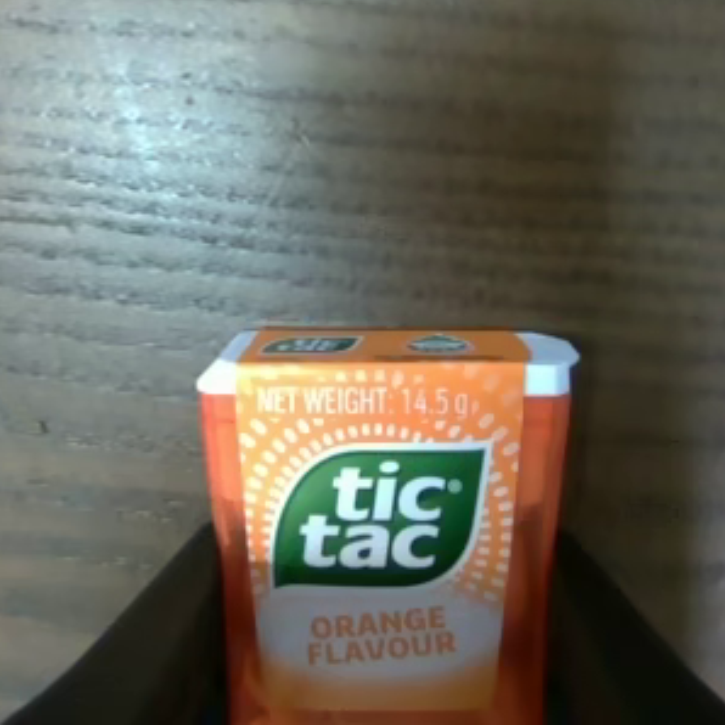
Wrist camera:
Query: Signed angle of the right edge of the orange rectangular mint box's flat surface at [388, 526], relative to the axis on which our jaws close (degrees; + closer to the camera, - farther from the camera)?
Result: -5
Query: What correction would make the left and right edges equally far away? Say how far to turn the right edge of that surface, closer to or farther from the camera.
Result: Turn it closer to the camera by 2°
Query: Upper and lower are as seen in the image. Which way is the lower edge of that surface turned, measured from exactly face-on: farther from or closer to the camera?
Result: Farther from the camera
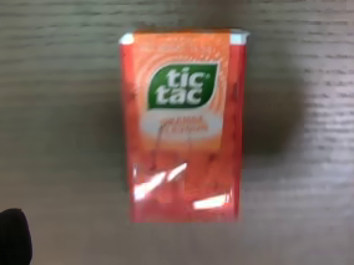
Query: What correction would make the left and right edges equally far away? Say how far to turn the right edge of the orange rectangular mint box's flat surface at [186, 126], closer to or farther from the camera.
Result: Turn it farther from the camera by 1°
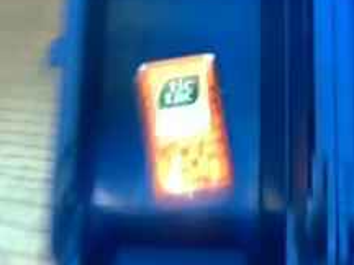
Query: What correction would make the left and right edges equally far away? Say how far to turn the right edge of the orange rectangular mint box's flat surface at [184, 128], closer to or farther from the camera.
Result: Turn it closer to the camera by 4°
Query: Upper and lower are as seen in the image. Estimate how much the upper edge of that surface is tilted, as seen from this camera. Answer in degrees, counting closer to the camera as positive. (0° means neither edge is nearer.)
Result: -4
